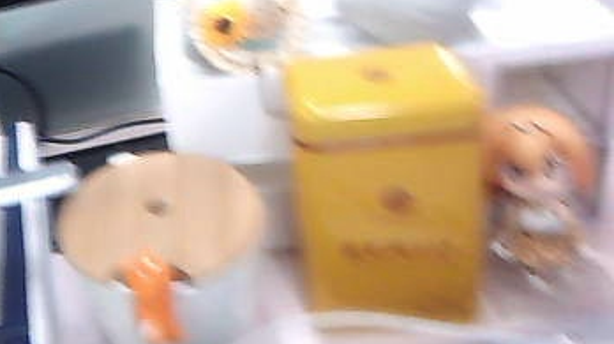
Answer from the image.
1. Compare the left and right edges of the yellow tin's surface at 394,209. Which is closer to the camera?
left
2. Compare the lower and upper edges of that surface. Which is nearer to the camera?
upper
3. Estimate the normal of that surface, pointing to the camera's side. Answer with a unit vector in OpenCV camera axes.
[0.12, 0.57, -0.81]
